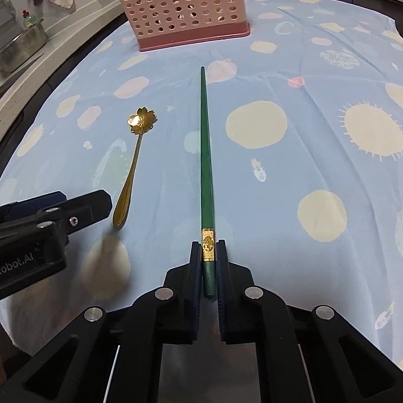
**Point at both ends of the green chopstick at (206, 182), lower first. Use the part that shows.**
(210, 299) and (202, 66)

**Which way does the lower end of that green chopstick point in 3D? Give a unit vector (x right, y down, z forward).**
x=0.02, y=0.86, z=-0.51

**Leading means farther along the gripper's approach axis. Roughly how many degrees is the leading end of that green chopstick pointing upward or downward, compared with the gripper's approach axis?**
Up by 42°

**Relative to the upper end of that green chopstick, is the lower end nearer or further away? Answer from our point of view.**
Nearer

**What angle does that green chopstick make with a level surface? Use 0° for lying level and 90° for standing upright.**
3°

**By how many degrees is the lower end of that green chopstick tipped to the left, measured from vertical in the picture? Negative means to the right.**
-2

